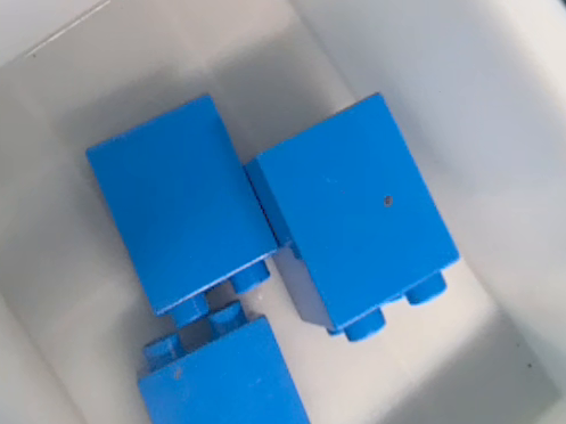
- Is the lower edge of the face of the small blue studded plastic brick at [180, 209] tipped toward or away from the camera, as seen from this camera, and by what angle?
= 4° toward
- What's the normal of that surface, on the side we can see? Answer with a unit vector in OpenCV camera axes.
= x=0.14, y=-0.06, z=-0.99
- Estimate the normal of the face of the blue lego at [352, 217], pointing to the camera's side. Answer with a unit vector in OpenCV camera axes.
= x=0.13, y=-0.09, z=-0.99
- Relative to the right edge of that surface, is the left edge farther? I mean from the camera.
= nope
